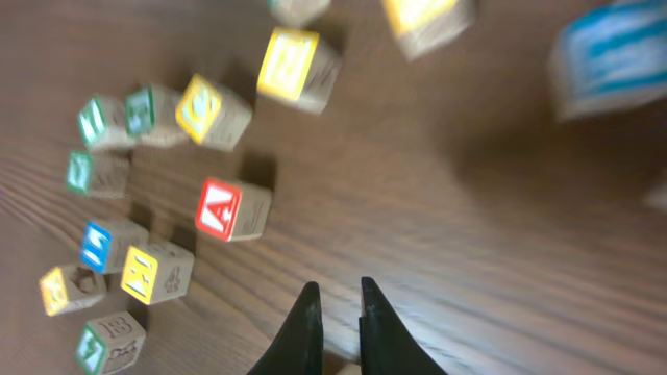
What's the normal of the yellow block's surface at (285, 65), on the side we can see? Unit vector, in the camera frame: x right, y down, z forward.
(-0.43, -0.04, -0.90)
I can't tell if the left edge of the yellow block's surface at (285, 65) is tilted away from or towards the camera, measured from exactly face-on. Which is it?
away from the camera
